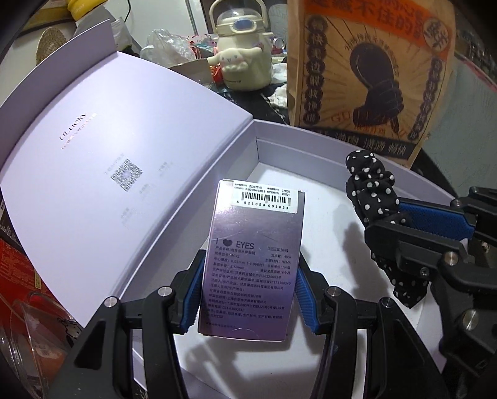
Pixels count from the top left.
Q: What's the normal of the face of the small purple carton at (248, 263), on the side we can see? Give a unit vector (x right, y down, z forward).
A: x=0.07, y=-0.24, z=-0.97
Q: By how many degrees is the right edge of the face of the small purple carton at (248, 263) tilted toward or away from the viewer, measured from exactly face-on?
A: 4° away
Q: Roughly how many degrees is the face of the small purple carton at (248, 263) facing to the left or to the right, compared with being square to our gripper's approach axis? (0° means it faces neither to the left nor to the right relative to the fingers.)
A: 3° right
